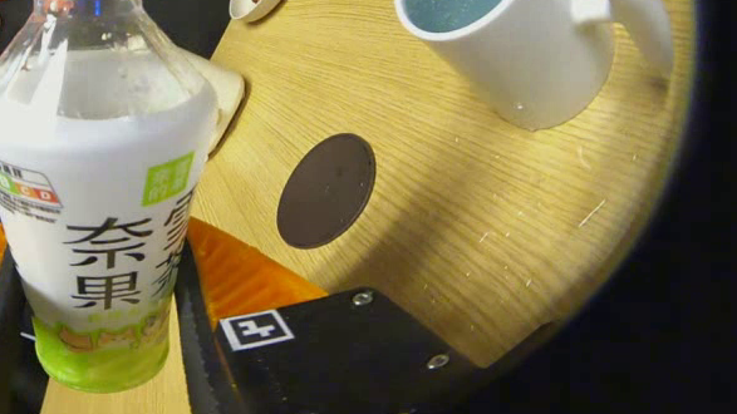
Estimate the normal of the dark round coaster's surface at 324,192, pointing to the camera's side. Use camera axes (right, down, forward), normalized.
[-0.62, -0.16, -0.76]

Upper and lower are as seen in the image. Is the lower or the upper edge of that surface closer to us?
The lower edge.

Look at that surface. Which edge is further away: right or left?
The left edge.

